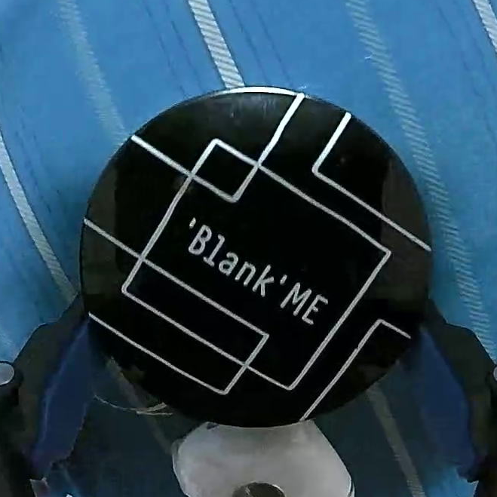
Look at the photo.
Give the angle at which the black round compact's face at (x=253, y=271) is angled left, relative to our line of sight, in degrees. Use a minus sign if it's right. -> 0
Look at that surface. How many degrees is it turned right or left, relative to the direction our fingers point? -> 0°
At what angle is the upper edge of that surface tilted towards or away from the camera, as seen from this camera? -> towards by 18°
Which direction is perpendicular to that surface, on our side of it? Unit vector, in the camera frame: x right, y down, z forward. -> (0.00, 0.25, -0.97)
